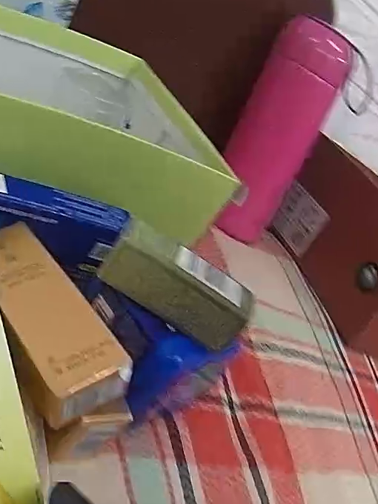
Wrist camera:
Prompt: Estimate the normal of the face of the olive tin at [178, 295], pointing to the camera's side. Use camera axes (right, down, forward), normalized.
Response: x=-0.06, y=0.34, z=-0.94

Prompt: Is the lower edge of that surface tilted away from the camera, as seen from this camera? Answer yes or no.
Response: yes

